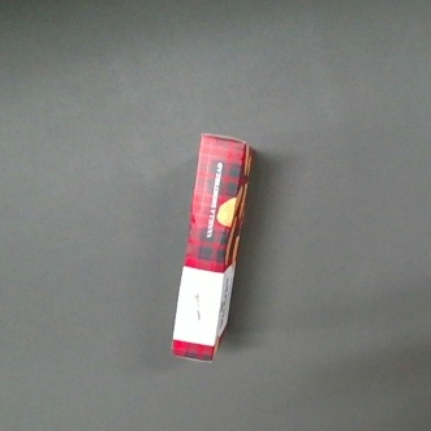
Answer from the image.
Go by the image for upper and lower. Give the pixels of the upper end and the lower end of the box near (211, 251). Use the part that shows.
(225, 137) and (197, 359)
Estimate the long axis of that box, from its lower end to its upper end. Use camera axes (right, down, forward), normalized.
(0.14, -0.99, -0.06)
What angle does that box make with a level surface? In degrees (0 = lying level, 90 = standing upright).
0 degrees
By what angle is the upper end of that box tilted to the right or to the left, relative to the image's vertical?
7 degrees right
